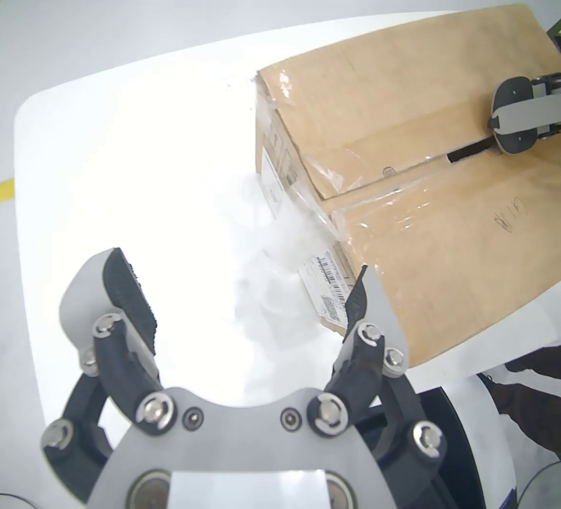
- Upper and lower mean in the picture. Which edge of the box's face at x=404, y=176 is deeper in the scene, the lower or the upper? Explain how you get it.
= Normal (right, down, forward): x=0.16, y=-0.10, z=-0.98
Result: the upper edge
